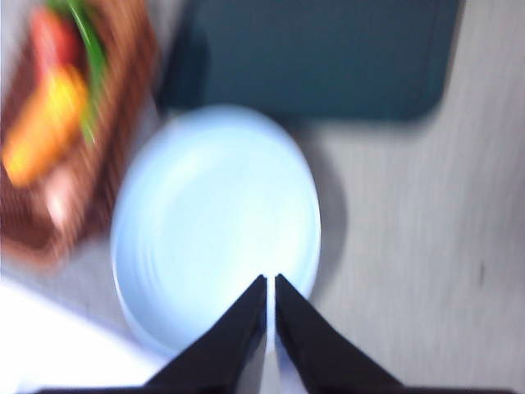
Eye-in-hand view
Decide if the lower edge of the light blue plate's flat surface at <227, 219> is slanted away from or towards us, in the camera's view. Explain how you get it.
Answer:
Normal (right, down, forward): (-0.47, -0.20, -0.86)
Result: Towards
